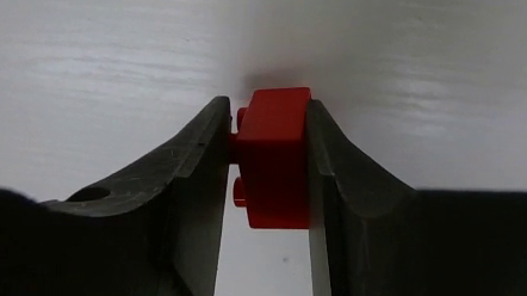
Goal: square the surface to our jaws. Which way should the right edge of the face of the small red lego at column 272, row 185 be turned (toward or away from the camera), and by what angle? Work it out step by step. Normal (right, down, forward): x=-0.12, y=0.54, z=-0.83
Line between the fingertips: x=1.00, y=0.01, z=-0.05
Result: Turn it 4 degrees away from the camera.
